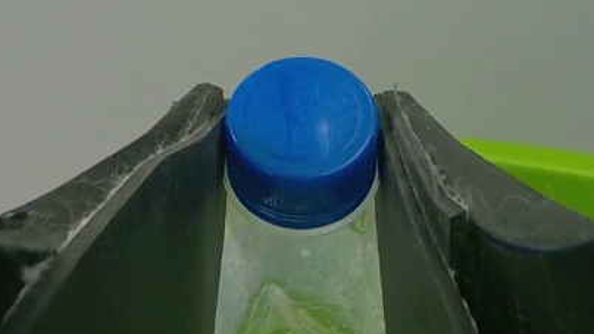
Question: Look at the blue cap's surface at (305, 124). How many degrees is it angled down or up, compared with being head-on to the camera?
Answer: Up by 32 degrees.

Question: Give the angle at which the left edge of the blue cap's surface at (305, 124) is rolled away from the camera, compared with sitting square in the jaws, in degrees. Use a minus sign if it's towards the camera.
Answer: 1

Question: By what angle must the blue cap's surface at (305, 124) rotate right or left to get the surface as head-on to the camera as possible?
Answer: Turn it right by 2 degrees.

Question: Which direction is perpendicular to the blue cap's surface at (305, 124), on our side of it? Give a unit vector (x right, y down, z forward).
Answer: (-0.04, -0.47, -0.88)

